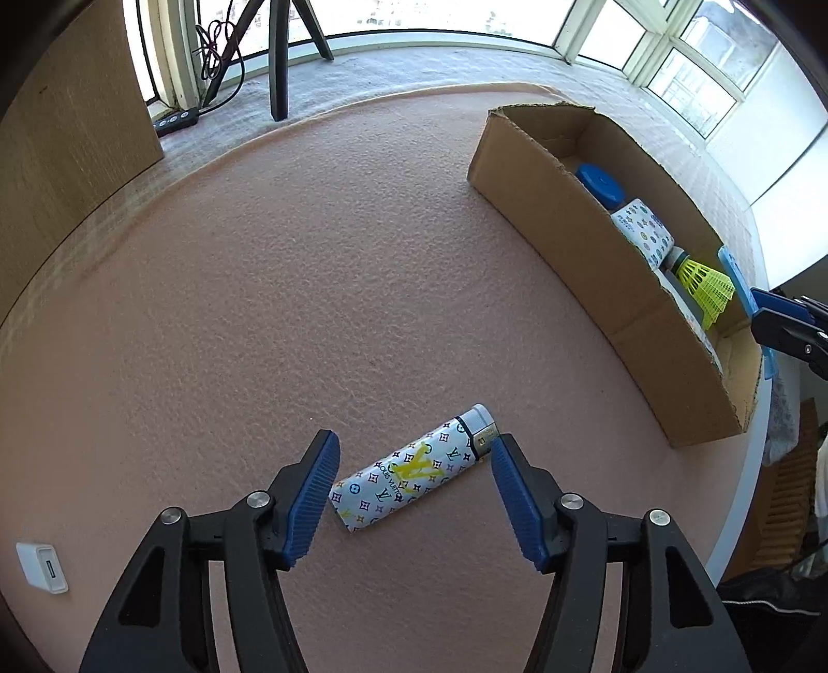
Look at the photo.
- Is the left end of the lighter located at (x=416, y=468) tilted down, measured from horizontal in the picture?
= Yes
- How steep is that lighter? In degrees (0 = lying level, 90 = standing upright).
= 2°
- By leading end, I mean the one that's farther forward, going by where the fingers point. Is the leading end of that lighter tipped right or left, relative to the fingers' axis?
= Right
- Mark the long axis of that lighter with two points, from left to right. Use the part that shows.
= (x=337, y=513) and (x=493, y=419)
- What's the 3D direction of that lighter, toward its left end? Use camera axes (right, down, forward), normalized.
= [-0.85, 0.44, -0.29]
